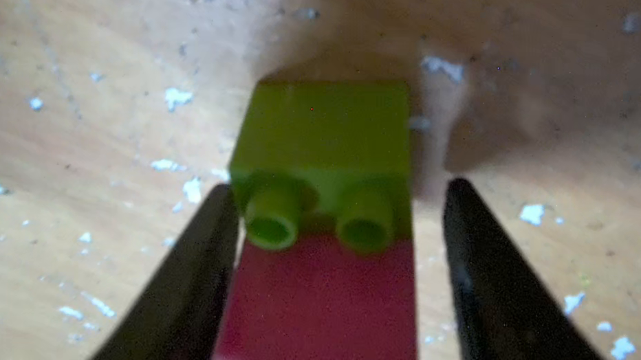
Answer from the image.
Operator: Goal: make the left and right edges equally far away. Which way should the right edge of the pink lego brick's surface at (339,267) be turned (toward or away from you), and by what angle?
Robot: Turn it away from me by 1 deg
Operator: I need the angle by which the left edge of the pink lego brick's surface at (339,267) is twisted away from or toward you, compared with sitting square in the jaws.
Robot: Away by 2 deg
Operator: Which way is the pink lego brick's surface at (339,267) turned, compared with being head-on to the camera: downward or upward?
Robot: Up
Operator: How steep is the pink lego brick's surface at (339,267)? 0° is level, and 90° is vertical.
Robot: 78 deg
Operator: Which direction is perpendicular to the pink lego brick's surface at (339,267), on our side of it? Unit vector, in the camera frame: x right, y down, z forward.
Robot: (-0.05, -0.41, -0.91)
